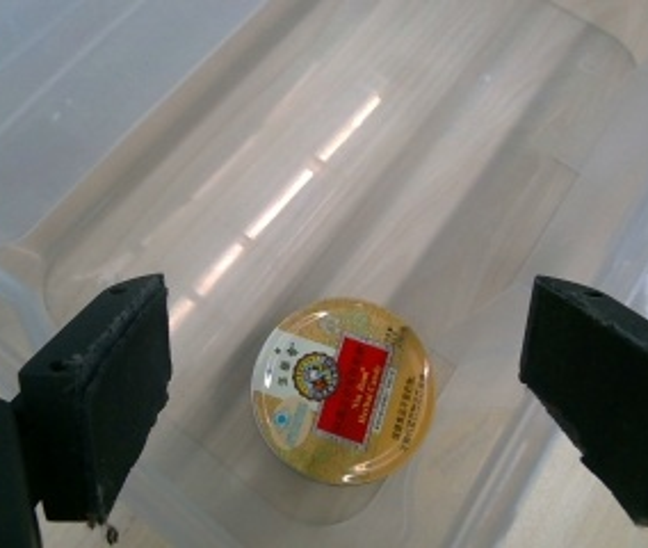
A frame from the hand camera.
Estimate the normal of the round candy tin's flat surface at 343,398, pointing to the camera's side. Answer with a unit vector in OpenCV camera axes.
[0.08, -0.30, -0.95]
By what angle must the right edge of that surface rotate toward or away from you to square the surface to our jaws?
Turn it toward me by 3°
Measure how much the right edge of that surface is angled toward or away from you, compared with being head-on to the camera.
Away by 7°
